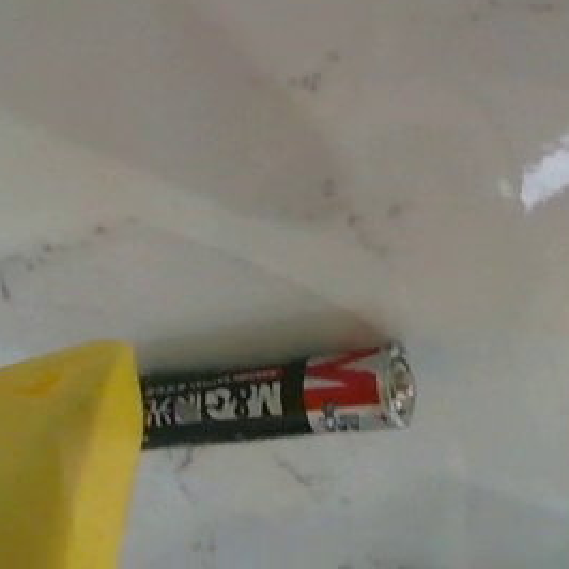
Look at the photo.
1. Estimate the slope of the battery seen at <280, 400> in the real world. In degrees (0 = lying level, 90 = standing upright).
1°
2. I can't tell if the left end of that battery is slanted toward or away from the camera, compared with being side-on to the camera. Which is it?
Away
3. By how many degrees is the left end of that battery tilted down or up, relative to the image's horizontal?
Down by 7°
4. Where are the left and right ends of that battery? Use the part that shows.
<140, 417> and <414, 384>
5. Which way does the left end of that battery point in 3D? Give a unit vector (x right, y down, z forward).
[-0.86, 0.14, 0.49]
